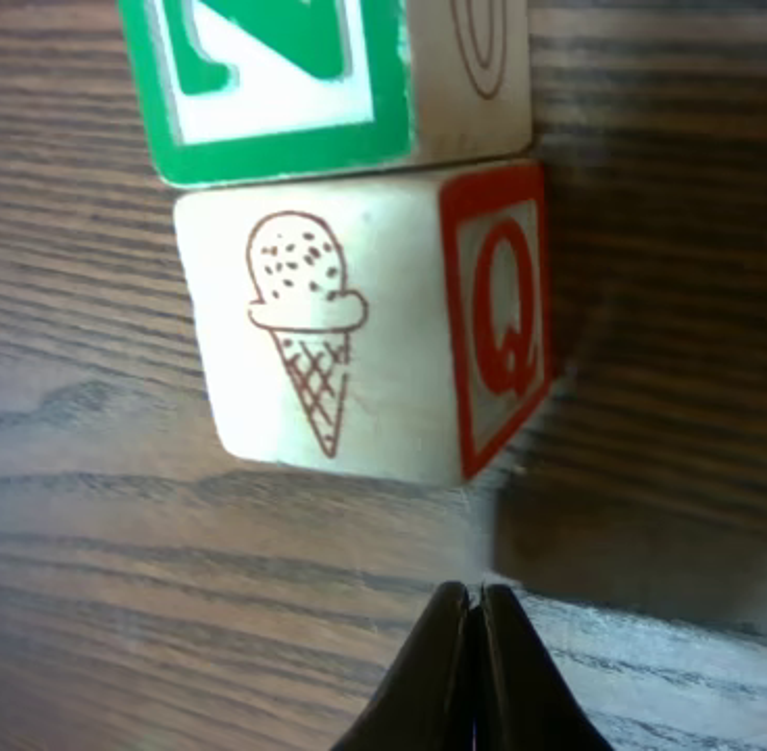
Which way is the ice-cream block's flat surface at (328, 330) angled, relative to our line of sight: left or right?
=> left
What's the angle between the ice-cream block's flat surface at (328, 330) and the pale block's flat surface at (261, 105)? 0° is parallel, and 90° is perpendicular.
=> 2°
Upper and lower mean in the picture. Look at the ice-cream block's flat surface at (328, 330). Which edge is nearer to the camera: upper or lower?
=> the upper edge
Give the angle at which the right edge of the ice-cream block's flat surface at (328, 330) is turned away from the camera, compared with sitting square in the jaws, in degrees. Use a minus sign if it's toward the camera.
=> -20
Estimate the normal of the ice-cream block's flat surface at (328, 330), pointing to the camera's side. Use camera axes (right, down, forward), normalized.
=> [-0.45, 0.34, -0.83]
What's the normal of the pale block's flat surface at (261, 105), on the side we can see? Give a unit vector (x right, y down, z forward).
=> [-0.48, 0.33, -0.81]
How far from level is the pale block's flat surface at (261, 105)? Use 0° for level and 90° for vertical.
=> 1°
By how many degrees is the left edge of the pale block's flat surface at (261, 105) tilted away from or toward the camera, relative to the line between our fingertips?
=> away from the camera by 21°
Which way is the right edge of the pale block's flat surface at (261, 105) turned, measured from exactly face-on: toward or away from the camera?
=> toward the camera
